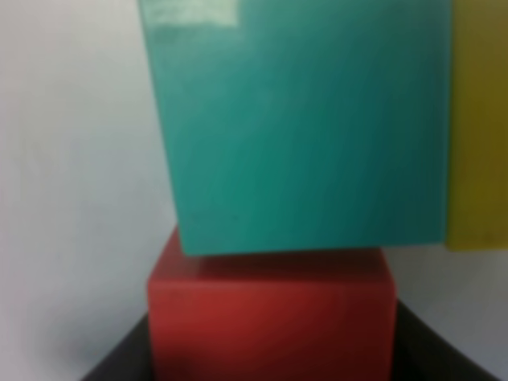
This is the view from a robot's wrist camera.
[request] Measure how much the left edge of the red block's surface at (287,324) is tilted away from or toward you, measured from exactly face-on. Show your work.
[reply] Normal (right, down, forward): (-0.05, 0.34, -0.94)
Result: 0 degrees
